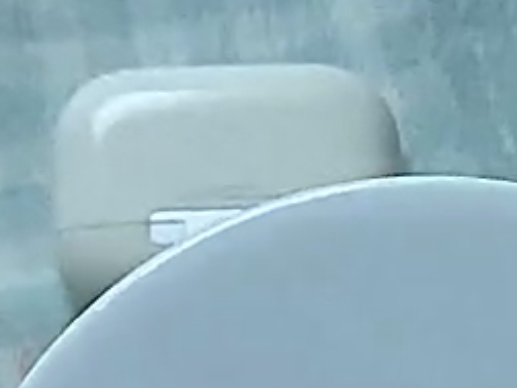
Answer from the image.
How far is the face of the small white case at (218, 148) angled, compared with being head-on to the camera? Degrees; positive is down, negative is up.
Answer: -21
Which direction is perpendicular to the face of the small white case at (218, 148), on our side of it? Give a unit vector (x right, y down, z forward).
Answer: x=0.02, y=-0.33, z=-0.94
